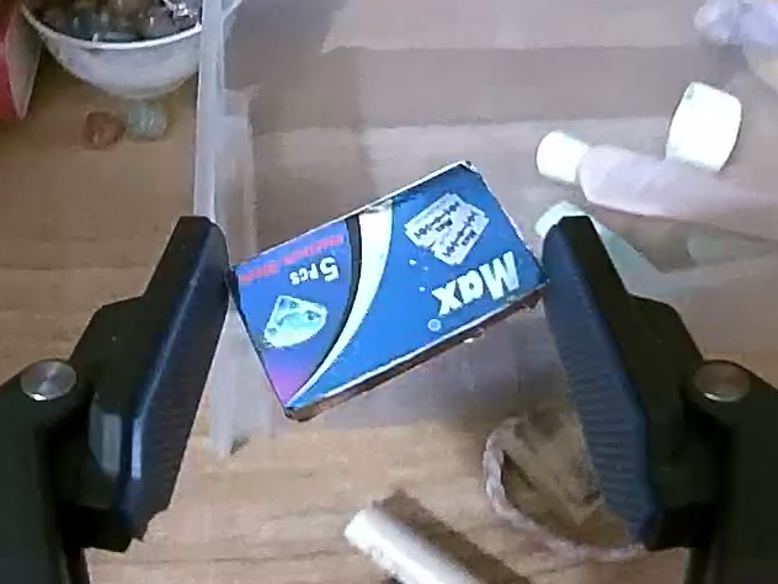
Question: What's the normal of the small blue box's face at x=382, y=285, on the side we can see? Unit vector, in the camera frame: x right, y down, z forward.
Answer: (-0.12, -0.37, -0.92)

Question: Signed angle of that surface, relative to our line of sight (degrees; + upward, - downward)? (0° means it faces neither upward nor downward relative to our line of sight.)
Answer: 23

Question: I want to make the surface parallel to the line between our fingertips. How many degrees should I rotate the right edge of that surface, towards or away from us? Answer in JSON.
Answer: {"turn": "away", "degrees": 8}

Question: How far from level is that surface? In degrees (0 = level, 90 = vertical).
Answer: 19 degrees

